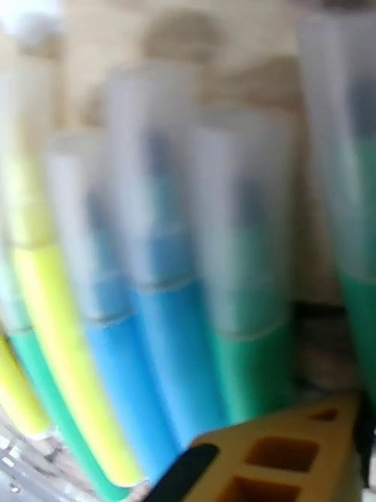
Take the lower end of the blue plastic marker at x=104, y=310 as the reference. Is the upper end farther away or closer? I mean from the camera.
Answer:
Closer
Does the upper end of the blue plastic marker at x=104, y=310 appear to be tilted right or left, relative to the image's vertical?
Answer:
Left
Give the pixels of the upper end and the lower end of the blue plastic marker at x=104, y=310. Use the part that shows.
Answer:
x=72, y=132 and x=168, y=478
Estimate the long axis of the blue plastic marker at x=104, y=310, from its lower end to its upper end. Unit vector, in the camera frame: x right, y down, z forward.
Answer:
[-0.09, -0.87, -0.49]
